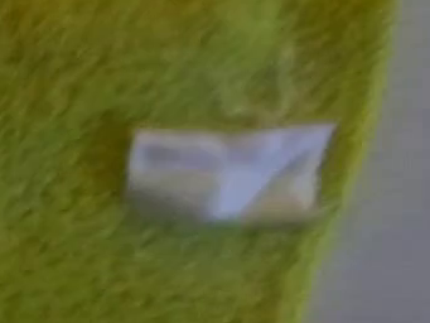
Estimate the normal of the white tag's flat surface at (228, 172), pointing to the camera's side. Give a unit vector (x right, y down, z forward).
[0.42, 0.24, -0.87]
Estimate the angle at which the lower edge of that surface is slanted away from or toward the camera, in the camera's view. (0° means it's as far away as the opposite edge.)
Away by 16 deg.
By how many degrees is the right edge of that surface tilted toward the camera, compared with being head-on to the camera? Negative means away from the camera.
-26
